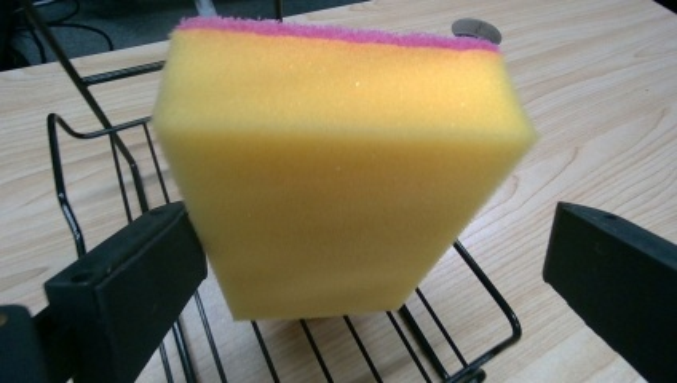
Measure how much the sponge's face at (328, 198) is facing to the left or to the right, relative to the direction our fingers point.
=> Right by 3°
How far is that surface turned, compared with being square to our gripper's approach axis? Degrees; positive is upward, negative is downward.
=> -36
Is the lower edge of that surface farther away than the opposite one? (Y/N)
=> Y
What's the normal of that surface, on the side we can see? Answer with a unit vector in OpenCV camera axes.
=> (0.04, 0.81, -0.59)
